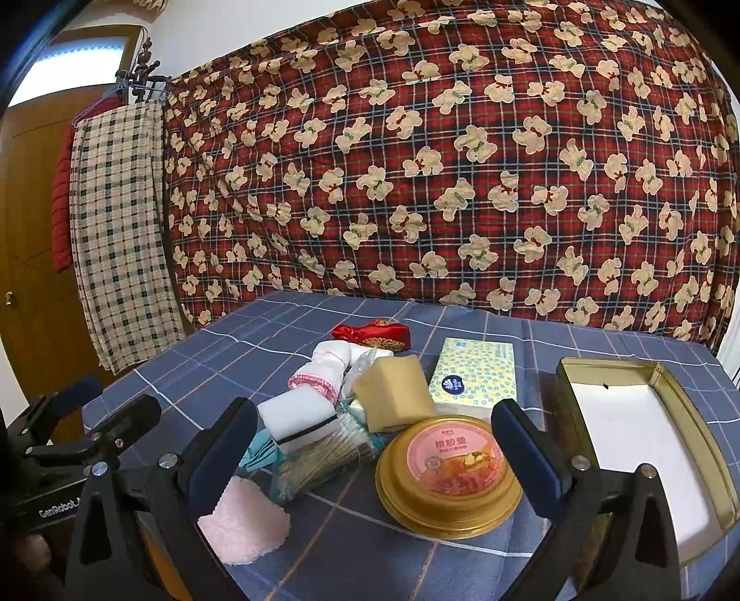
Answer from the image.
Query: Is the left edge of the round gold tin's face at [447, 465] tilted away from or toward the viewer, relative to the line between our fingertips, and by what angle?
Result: 3° away
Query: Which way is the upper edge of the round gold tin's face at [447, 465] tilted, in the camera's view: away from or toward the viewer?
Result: away
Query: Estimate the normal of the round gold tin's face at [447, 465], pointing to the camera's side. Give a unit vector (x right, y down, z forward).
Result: x=-0.06, y=-0.94, z=-0.34
